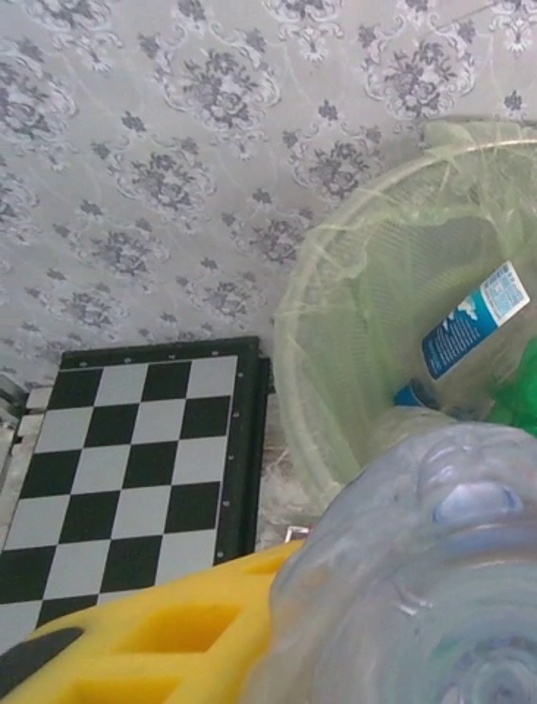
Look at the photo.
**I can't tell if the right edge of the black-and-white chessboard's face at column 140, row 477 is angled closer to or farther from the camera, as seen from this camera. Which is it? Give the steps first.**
Normal (right, down, forward): [-0.27, -0.52, -0.81]
Result: closer to the camera

